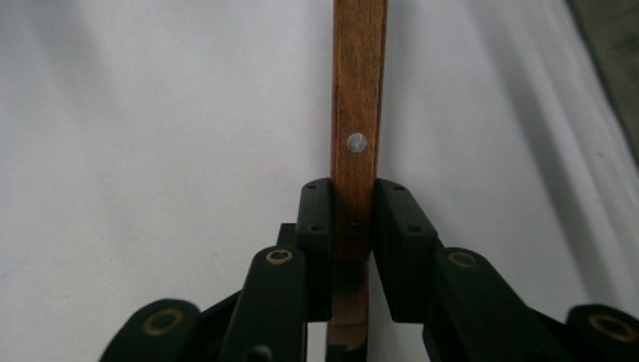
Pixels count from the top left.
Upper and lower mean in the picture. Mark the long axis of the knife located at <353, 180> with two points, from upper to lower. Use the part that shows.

<361, 0> and <345, 360>

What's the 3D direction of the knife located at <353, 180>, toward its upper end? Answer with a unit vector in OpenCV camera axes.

[0.03, -0.99, -0.14]

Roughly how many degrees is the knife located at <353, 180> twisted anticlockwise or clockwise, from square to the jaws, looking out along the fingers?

1° clockwise

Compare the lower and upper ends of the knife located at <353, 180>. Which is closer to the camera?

upper

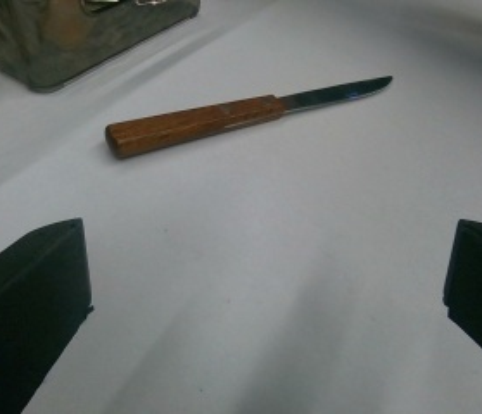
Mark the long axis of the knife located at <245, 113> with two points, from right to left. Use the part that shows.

<391, 82> and <107, 144>

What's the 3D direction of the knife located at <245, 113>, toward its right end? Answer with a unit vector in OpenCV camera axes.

[0.82, -0.30, 0.48]

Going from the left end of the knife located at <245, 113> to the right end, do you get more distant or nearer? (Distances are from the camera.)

more distant

